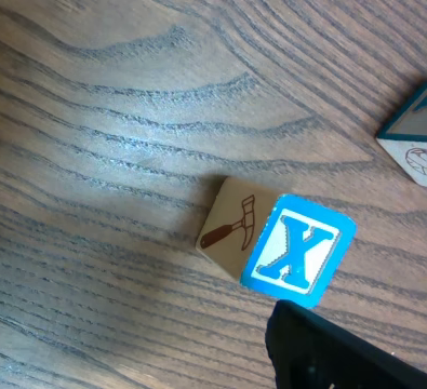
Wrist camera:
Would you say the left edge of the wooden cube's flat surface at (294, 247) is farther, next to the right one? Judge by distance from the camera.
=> No
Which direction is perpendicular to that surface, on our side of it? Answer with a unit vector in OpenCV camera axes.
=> x=0.44, y=0.20, z=-0.88
